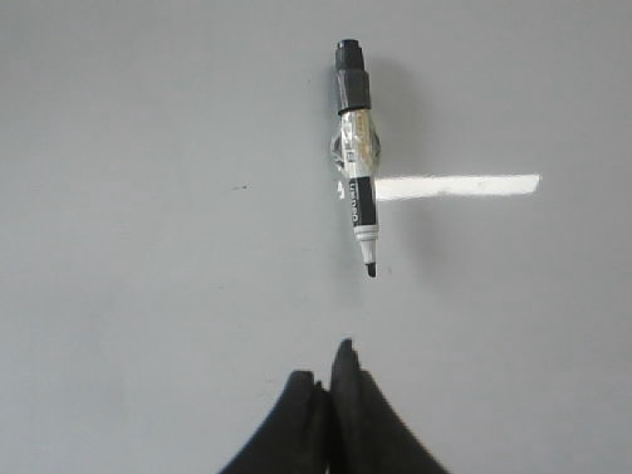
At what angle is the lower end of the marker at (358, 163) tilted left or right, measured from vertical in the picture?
right by 6 degrees
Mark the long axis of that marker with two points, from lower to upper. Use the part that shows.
(369, 277) and (346, 39)
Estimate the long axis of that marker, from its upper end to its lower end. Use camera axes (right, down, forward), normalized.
(0.10, 0.99, -0.07)
